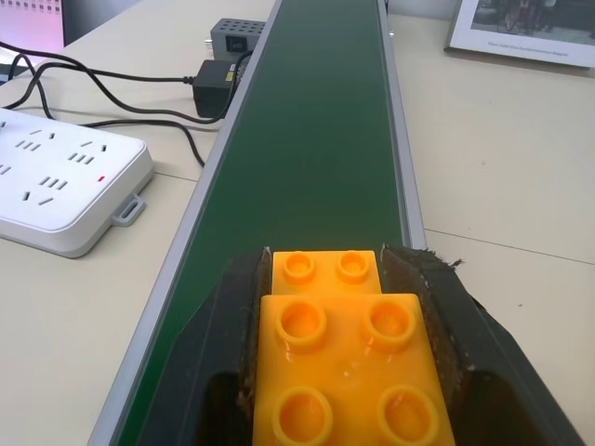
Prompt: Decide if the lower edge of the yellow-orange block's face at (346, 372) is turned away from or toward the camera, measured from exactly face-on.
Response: Toward

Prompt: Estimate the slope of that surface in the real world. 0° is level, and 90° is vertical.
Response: 6 degrees

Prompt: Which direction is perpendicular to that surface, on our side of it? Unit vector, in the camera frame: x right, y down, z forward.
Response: (-0.03, -0.61, -0.79)

